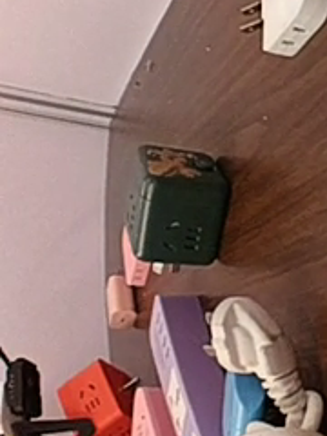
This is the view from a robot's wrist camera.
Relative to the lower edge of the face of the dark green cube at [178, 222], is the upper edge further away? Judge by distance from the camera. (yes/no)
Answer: No
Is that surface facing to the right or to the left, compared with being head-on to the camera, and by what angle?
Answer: 12° right
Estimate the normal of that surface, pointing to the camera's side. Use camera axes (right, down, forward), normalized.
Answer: [0.17, 0.47, -0.87]
